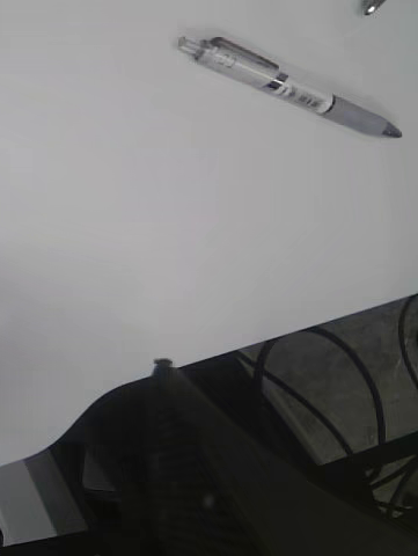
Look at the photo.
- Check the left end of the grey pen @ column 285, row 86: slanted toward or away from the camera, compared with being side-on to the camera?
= Toward the camera
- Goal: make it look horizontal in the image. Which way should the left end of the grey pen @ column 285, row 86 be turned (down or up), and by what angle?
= Turn it 25° down
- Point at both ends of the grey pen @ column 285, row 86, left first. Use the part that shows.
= column 180, row 38 and column 399, row 138
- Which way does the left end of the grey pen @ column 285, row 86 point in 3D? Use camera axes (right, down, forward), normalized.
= x=-0.80, y=-0.26, z=-0.55
